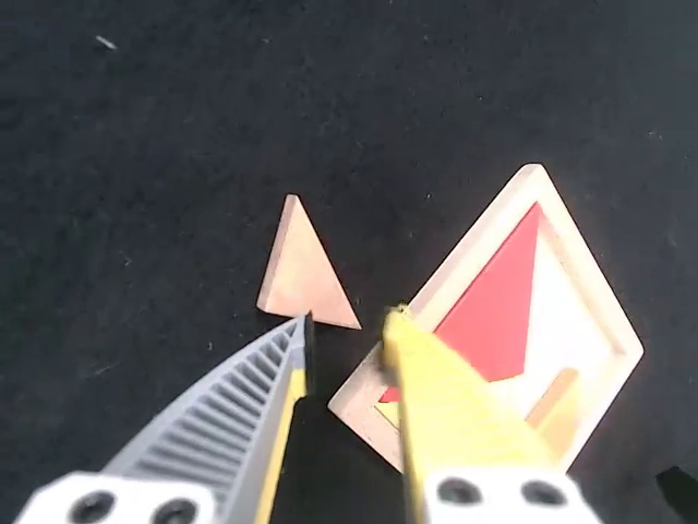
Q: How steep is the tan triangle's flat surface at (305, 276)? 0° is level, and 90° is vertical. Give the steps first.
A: Normal (right, down, forward): x=0.52, y=0.11, z=-0.85
Up: x=0.49, y=0.12, z=-0.86
Result: 2°
